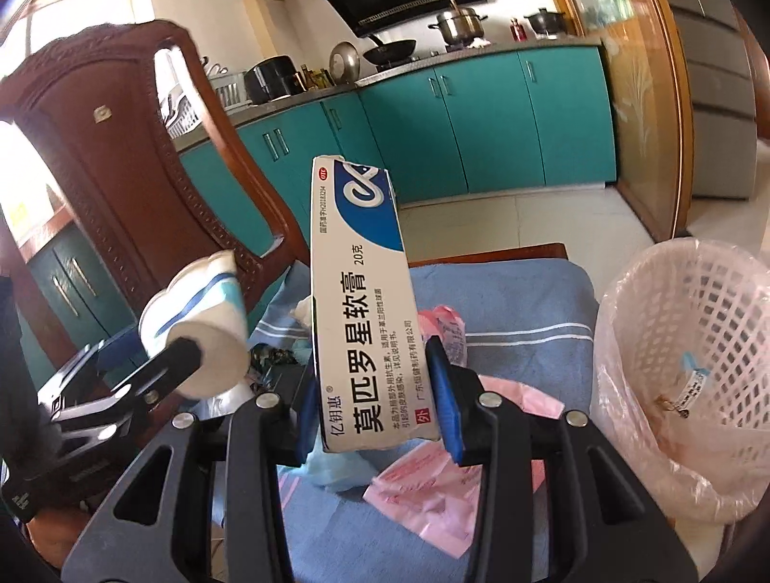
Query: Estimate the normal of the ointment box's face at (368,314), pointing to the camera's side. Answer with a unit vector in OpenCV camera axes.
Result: (0.25, -0.44, -0.86)
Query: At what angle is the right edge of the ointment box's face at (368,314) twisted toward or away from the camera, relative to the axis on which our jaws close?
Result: away by 13°
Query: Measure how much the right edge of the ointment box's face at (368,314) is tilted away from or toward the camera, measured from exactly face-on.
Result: away by 12°
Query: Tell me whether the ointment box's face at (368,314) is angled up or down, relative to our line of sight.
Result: up
